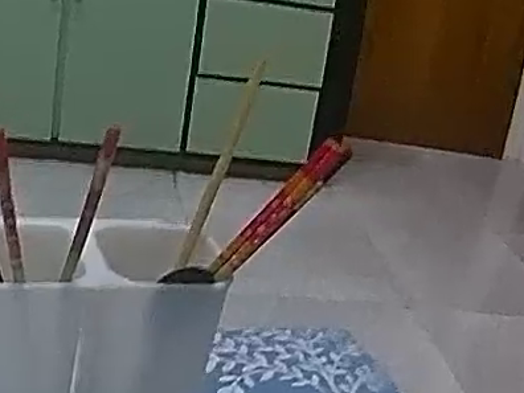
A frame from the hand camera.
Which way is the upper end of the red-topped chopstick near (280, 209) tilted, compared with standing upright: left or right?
right
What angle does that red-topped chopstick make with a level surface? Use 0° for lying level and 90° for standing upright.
60 degrees
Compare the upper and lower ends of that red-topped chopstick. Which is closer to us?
upper
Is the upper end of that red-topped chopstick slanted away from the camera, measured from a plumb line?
no
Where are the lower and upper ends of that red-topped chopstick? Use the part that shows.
(214, 275) and (345, 141)
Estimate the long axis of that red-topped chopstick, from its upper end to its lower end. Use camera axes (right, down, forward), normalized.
x=-0.62, y=0.63, z=0.47
